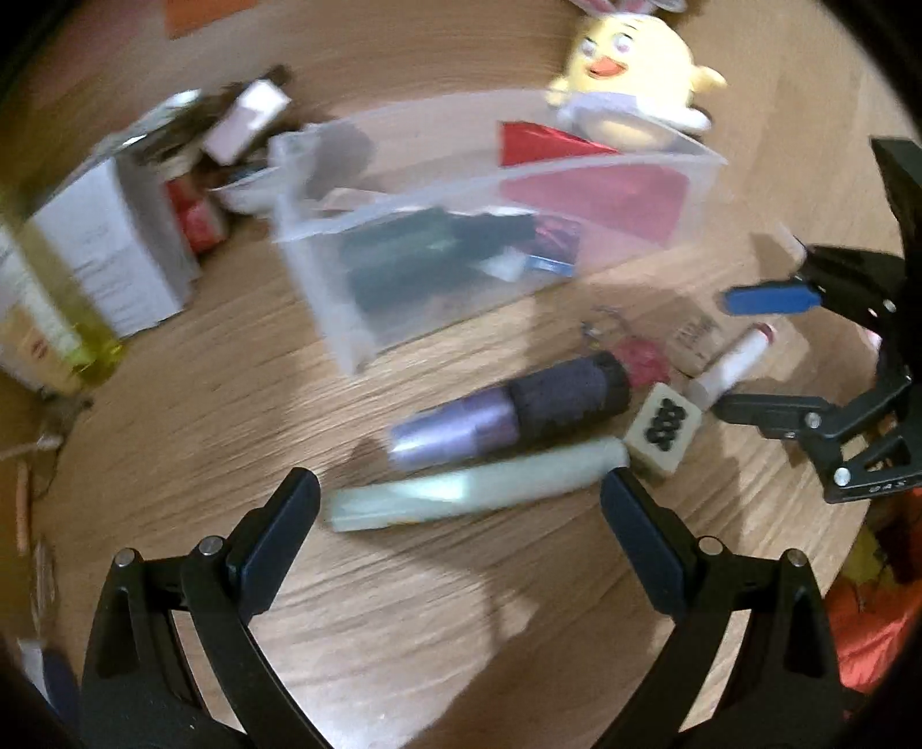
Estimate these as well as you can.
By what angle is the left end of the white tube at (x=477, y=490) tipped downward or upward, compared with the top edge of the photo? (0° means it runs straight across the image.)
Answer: downward by 12°
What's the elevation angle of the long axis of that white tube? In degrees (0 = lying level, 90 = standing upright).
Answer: 2°
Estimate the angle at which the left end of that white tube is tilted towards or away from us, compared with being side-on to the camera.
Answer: towards us by 1°
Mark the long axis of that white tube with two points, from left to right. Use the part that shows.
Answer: (x=324, y=514) and (x=627, y=451)
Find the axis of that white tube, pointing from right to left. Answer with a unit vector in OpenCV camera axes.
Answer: (-0.98, 0.19, -0.04)
